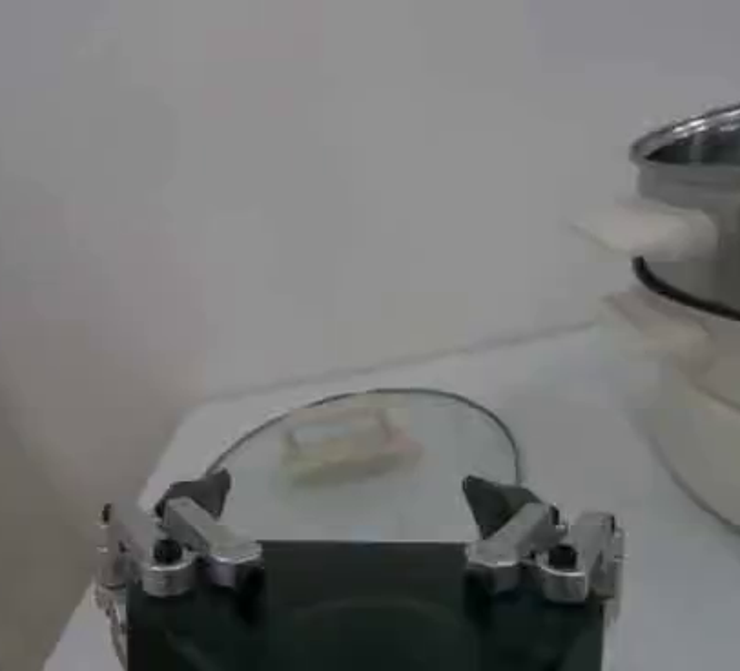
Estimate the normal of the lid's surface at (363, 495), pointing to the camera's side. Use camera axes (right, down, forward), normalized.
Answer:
(-0.23, -0.89, -0.39)
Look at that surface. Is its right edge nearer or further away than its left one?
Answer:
Nearer.
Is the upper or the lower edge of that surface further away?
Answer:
The upper edge.
